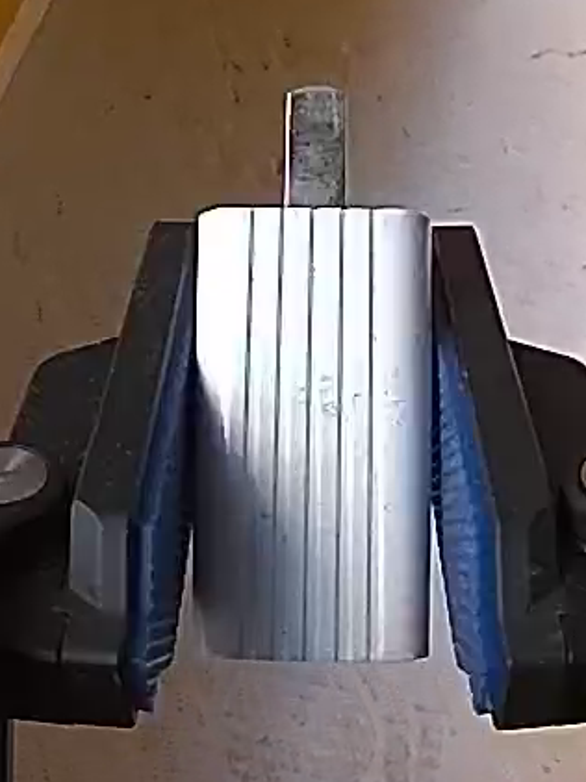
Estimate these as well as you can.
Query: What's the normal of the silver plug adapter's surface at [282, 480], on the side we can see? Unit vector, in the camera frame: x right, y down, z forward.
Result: [0.00, 0.09, -1.00]
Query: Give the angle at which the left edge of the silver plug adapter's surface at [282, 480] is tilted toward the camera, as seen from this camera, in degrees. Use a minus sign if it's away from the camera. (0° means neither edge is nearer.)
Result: -1
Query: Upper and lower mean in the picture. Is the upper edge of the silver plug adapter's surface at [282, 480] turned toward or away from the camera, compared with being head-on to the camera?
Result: Toward the camera
